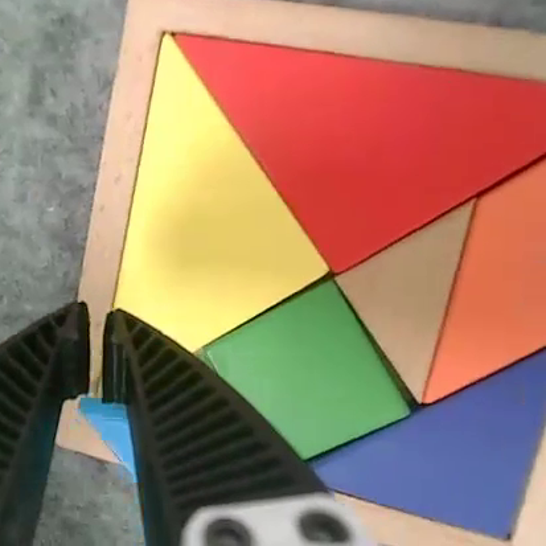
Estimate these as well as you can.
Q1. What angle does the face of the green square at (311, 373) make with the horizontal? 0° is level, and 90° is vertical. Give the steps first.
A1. Normal (right, down, forward): (-0.05, 0.16, -0.99)
Up: (-0.08, 0.17, -0.98)
Result: 2 degrees.

